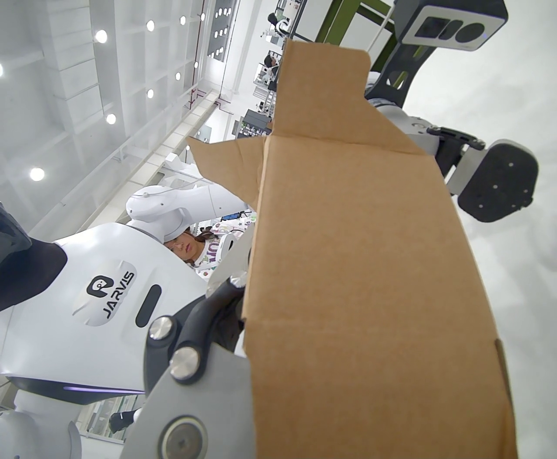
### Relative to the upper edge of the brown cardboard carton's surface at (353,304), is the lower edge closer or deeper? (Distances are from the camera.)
Closer

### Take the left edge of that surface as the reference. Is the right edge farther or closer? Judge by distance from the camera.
Farther

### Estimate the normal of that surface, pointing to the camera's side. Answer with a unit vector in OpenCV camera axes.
x=0.10, y=-0.48, z=-0.87

